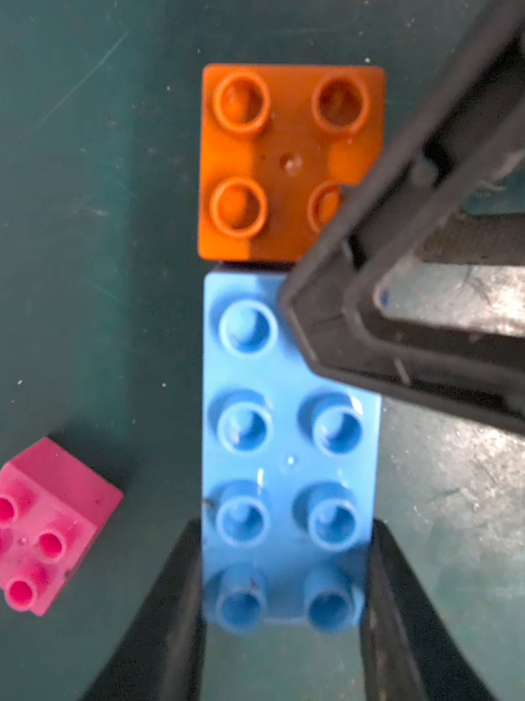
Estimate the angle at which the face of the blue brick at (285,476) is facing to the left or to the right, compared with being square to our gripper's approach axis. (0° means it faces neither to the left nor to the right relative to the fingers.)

to the right by 1°

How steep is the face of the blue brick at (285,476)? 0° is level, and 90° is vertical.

4°

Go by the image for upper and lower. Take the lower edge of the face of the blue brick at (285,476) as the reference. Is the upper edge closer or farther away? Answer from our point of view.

closer

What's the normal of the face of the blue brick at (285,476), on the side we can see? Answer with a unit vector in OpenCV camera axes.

x=-0.03, y=0.16, z=-0.99

